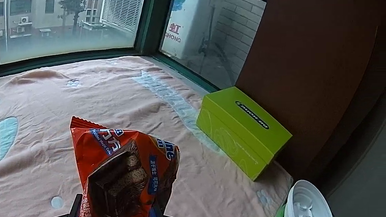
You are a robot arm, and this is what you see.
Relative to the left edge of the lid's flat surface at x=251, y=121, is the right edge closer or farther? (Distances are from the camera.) farther
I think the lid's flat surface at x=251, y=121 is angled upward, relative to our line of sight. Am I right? yes
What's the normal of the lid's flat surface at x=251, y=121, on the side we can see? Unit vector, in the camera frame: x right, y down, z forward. x=0.27, y=-0.80, z=-0.54
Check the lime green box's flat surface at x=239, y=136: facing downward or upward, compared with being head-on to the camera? down
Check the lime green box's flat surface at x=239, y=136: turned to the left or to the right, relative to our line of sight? left
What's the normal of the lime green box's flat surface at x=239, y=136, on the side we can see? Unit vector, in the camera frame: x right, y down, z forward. x=-0.67, y=0.22, z=-0.70
